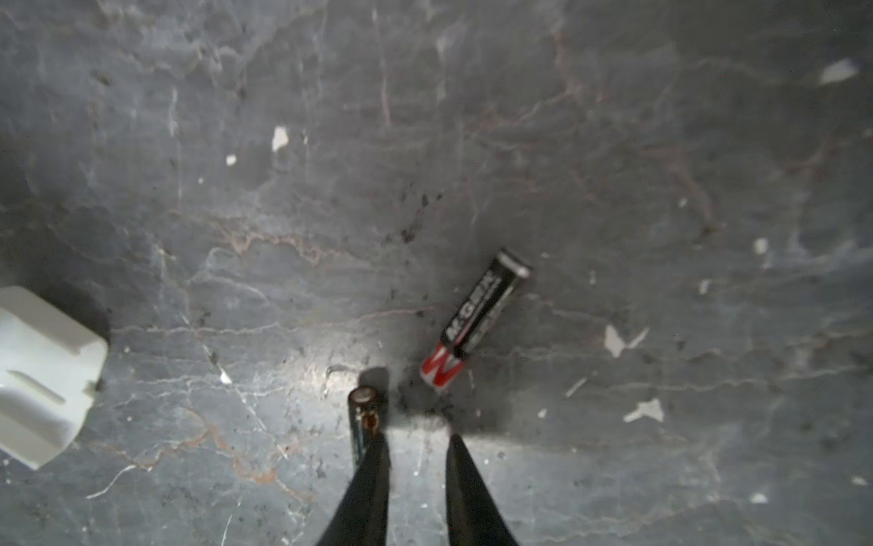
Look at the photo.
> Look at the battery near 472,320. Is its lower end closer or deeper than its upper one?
deeper
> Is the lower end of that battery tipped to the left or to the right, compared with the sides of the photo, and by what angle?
33° to the left
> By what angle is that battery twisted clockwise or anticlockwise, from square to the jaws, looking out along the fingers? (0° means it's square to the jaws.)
32° clockwise
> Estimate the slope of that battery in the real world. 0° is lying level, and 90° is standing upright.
2°
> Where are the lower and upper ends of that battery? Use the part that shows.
429,385 and 514,255
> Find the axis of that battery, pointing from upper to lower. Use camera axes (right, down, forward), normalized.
(-0.53, 0.83, 0.18)
